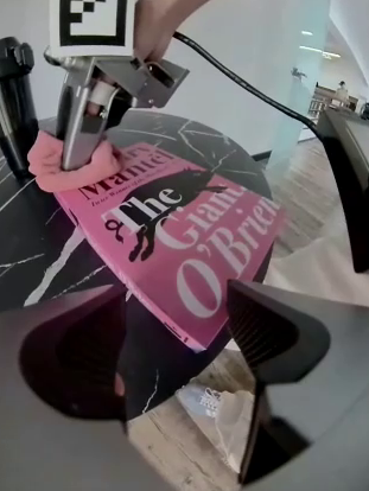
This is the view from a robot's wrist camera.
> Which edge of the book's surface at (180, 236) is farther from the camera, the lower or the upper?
The upper edge.
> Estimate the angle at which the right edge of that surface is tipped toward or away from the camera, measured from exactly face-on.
6 degrees away from the camera.
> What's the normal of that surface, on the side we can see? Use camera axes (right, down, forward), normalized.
[0.09, -0.58, -0.81]
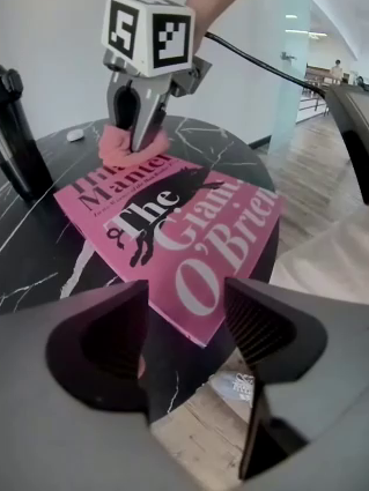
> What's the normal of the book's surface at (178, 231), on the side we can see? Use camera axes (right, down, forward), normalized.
[-0.05, -0.55, -0.83]
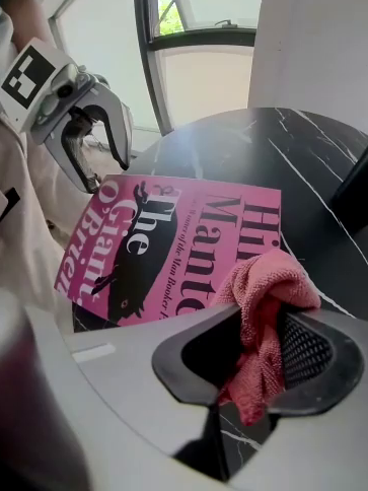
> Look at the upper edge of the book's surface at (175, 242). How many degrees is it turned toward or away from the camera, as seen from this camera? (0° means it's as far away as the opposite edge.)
23 degrees away from the camera.
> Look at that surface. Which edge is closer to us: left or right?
The right edge.
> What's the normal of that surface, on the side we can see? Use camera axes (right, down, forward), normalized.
[-0.31, -0.35, -0.88]
